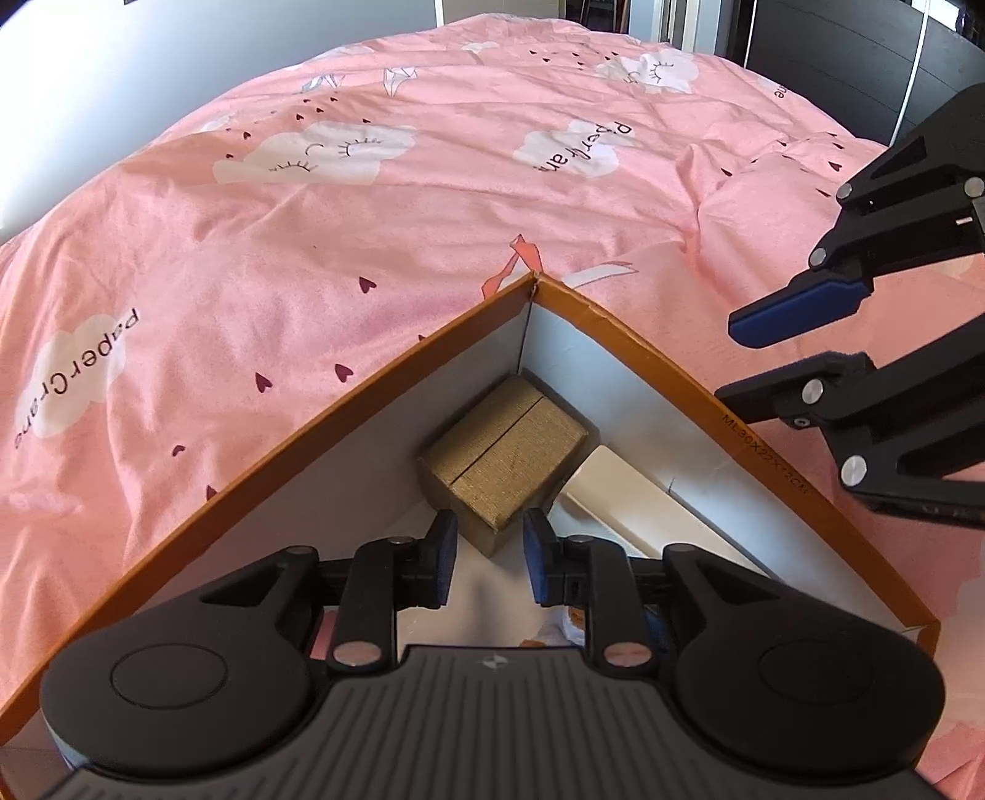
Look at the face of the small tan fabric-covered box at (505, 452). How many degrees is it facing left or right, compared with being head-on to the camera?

right by 4 degrees

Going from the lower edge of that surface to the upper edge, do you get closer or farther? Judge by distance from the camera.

farther

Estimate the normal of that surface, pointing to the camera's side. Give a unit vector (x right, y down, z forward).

(0.04, -0.50, -0.86)

